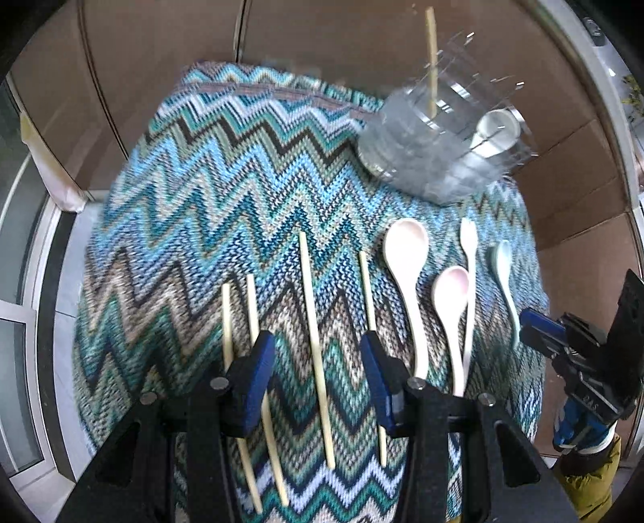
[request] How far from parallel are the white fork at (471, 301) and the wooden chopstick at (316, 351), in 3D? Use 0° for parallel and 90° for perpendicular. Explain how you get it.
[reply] Ends: lower (462, 385); upper (468, 217)
Axis, upper to lower (right, down, forward): (-0.16, 0.94, -0.30)
Other ends: upper (301, 231); lower (332, 469)
Other axis, lower to upper: (-0.12, -0.96, 0.24)
Result: 17°
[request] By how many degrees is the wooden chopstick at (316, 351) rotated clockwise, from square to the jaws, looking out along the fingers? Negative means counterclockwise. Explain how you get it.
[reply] Ends: upper (301, 231); lower (332, 469)
Axis, lower to upper (right, down, forward): (-0.12, -0.96, 0.24)
Fingers: (-0.02, -0.23, 0.97)
Result: -8
